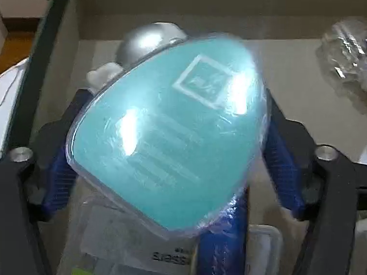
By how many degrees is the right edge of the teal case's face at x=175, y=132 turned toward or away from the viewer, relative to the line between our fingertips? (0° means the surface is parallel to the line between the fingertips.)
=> 0°
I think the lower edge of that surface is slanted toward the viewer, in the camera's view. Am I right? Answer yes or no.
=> Yes
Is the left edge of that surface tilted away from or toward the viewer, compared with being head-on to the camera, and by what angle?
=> Toward the viewer by 2°
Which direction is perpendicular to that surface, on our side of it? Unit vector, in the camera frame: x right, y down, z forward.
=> (0.05, -0.39, -0.92)
